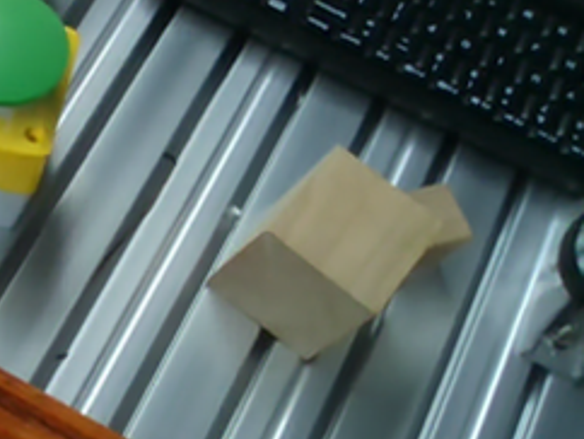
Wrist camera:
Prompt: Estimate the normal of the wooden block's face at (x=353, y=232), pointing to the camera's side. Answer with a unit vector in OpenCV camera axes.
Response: [0.43, -0.49, -0.76]

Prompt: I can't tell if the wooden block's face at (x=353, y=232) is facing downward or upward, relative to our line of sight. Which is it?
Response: Up

